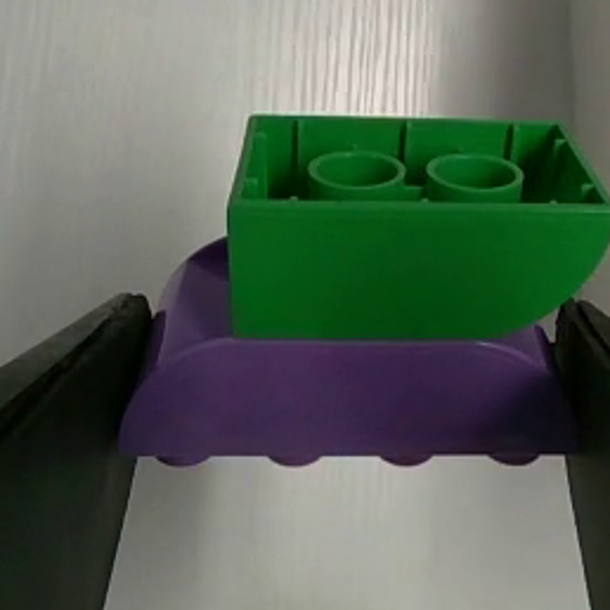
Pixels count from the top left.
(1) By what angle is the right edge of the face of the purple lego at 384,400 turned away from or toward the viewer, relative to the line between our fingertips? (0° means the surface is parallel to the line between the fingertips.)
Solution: 8° away from the viewer
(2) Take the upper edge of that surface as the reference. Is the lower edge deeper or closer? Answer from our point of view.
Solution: deeper
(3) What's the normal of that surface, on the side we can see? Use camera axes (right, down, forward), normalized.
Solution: [0.04, 0.32, -0.95]
